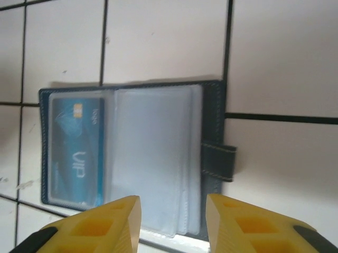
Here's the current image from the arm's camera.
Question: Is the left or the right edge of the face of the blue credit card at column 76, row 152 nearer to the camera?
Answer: the right edge

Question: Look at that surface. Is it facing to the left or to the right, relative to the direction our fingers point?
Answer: to the left

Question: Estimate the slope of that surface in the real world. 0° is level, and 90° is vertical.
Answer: 1°

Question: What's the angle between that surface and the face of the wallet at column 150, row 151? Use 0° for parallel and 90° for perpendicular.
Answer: 4°

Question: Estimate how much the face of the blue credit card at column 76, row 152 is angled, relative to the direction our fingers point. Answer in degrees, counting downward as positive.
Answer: -25

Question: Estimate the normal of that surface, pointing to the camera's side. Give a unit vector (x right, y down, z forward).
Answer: x=-0.36, y=0.02, z=-0.93

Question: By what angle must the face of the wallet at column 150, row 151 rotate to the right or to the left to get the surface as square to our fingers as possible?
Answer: turn it 18° to the right

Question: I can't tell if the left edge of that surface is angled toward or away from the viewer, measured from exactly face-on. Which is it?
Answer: away from the viewer

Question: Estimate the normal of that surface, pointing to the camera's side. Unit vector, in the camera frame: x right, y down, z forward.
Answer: x=-0.29, y=0.01, z=-0.96

